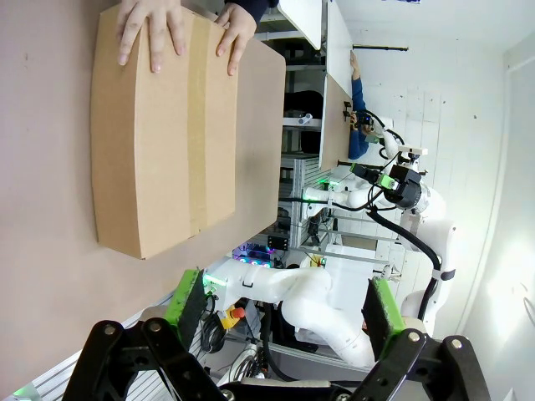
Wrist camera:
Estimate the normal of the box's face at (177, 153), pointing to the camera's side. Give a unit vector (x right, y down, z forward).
[0.91, 0.12, -0.39]
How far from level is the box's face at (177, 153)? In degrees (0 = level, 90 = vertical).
1°
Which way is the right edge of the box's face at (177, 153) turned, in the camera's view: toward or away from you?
away
